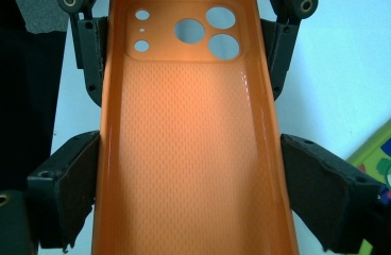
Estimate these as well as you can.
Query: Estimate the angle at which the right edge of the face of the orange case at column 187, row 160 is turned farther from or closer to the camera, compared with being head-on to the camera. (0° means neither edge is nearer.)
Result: 7 degrees farther
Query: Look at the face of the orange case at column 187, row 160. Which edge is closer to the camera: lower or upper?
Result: lower
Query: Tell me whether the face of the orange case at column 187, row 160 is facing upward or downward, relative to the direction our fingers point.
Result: up
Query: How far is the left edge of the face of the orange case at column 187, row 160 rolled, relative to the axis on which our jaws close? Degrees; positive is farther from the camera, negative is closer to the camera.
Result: -1
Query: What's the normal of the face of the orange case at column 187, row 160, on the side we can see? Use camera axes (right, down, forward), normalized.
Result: [0.14, -0.33, -0.93]
